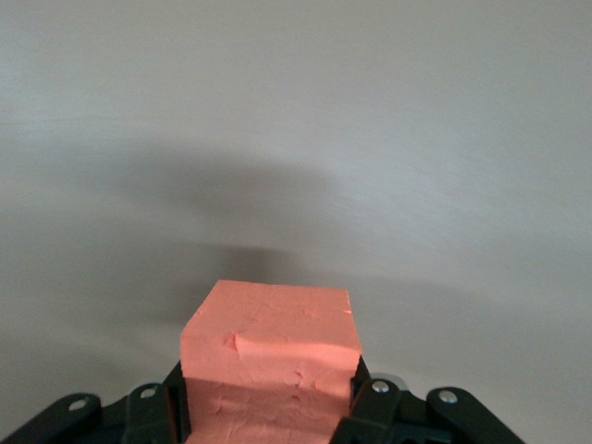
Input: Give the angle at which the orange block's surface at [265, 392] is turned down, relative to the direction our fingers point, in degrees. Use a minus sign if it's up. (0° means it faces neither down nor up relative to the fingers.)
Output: 1
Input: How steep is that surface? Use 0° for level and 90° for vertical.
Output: 2°.
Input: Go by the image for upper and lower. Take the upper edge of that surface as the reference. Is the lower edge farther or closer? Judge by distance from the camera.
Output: Farther.
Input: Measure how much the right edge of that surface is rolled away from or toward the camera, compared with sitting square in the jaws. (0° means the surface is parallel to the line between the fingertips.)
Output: 0°.
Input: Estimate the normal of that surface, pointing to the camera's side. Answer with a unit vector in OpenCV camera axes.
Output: [0.00, 0.13, -0.99]
